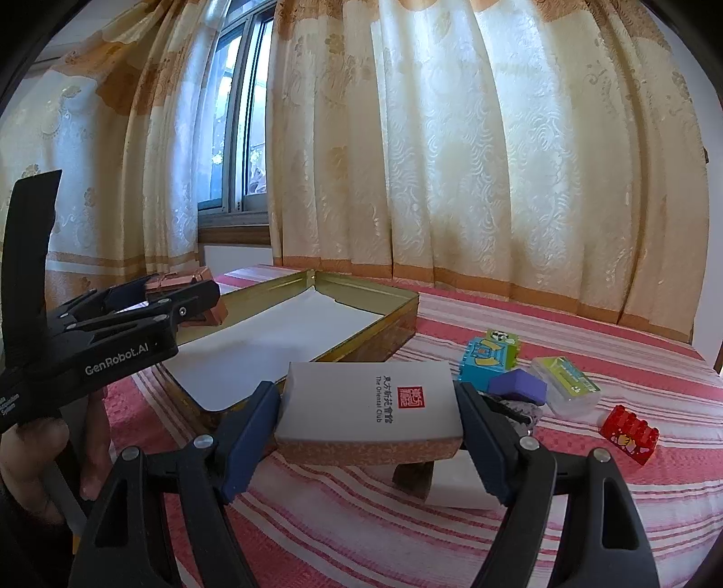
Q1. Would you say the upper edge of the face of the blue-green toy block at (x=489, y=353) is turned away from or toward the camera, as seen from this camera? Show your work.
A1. Normal (right, down, forward): (0.02, -0.95, -0.31)
Result: Away from the camera

